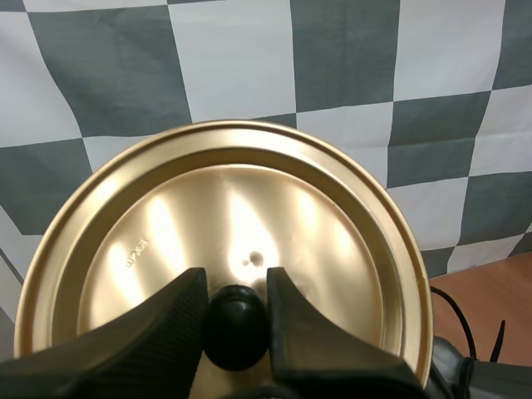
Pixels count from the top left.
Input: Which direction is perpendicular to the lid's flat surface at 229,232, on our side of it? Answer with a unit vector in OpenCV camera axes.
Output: (0.07, -0.18, -0.98)
